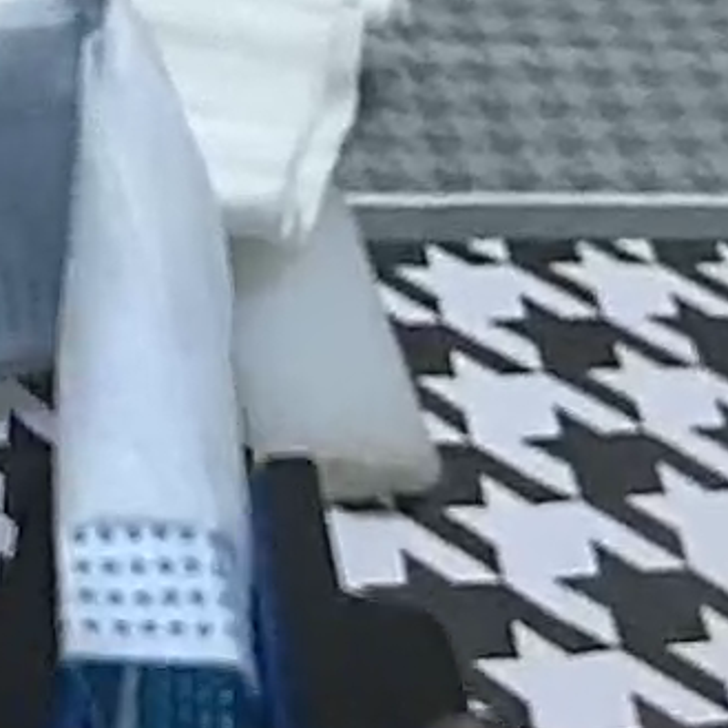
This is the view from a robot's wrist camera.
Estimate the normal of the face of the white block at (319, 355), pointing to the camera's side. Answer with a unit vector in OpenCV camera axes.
(0.16, -0.65, -0.74)
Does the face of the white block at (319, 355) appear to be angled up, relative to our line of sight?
yes
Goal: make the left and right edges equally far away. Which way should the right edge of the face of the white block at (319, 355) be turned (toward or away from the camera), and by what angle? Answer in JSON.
{"turn": "toward", "degrees": 10}
